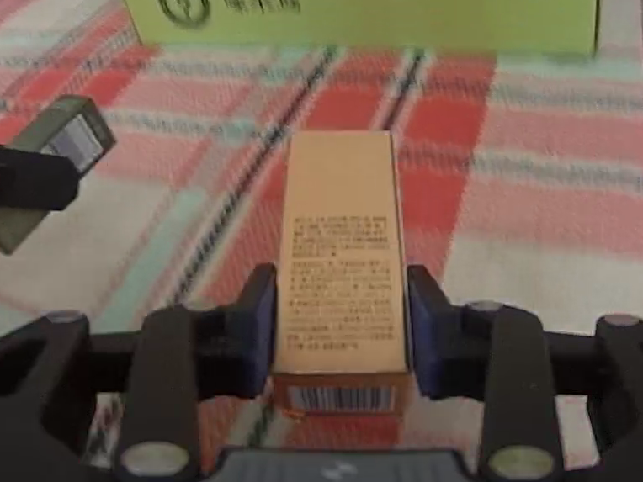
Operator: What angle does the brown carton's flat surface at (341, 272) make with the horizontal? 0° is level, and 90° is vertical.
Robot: 9 degrees
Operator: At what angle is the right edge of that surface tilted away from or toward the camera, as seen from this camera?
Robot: 3 degrees toward
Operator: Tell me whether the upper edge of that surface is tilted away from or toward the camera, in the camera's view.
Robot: away
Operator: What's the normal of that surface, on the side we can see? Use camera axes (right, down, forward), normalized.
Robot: (-0.07, -0.57, -0.82)
